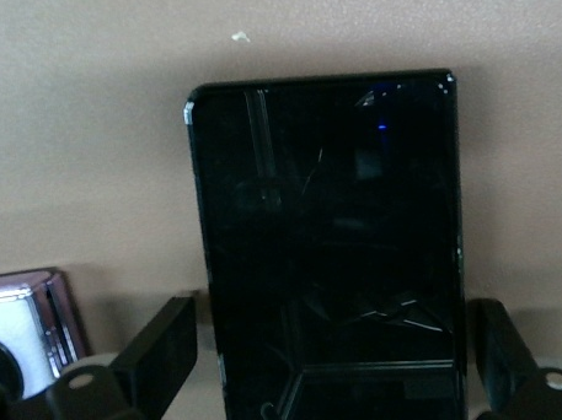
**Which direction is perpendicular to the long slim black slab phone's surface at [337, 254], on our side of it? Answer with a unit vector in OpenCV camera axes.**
[-0.21, 0.32, -0.92]

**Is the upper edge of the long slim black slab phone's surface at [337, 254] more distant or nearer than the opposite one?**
Nearer.

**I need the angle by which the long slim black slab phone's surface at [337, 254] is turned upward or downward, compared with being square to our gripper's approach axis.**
Down by 4°.

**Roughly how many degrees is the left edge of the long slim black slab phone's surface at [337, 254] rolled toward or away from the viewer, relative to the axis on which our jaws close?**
Away by 2°.

